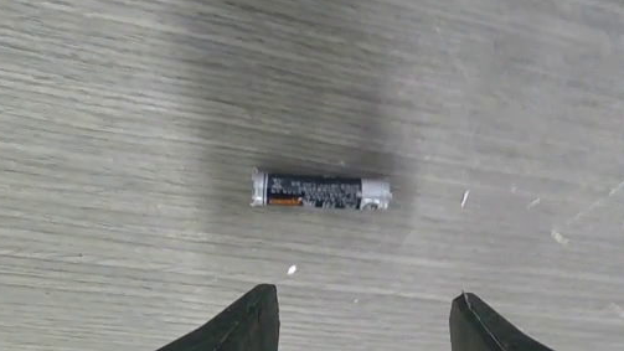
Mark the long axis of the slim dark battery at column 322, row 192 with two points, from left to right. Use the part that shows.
column 252, row 189 and column 390, row 195
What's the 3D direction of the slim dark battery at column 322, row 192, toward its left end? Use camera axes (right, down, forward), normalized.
(-1.00, -0.04, -0.05)
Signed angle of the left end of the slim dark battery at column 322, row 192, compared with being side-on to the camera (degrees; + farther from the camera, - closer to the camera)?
-4
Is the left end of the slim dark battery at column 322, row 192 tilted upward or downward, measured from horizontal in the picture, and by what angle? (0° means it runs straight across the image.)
up by 2 deg
